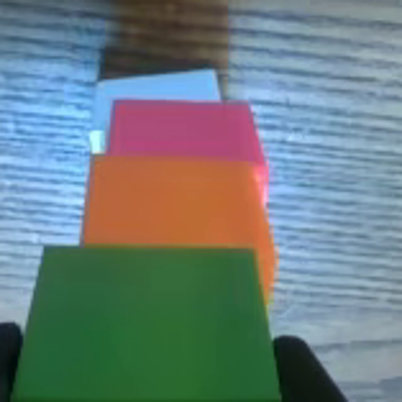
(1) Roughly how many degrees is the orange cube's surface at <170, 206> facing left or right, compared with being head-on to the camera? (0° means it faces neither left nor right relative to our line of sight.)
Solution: right by 3°
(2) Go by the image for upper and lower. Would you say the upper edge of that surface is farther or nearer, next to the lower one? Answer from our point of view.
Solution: farther
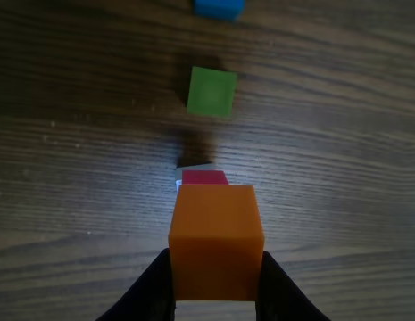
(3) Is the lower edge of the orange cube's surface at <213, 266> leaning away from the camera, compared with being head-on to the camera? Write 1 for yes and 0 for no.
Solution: 1
